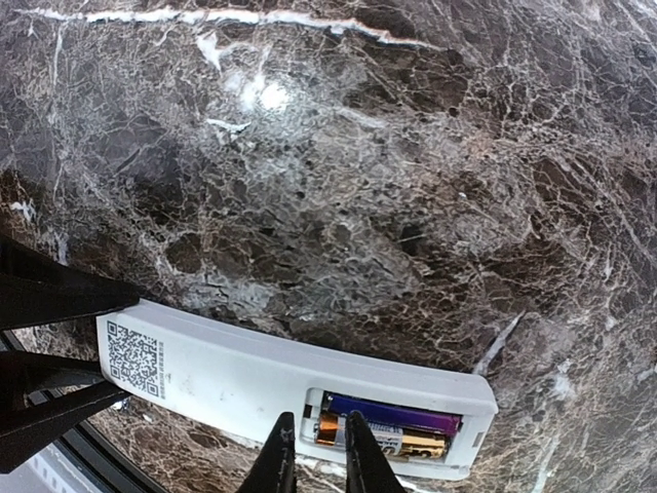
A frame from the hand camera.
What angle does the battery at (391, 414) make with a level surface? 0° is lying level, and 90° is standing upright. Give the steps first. Ends: left (323, 399); right (460, 426)
Axis, right to left (right, down, forward): x=-0.97, y=-0.21, z=0.14
Up: x=-0.17, y=0.10, z=-0.98
Result: 0°
